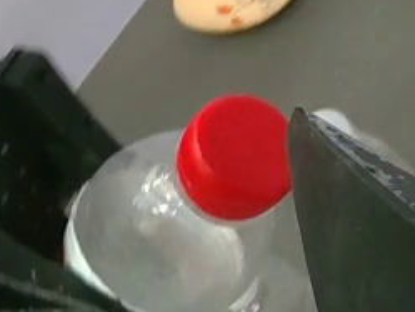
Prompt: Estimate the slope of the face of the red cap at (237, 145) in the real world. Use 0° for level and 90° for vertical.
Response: 44°

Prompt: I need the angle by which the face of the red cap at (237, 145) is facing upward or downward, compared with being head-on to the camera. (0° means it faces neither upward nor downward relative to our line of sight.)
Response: 23° up

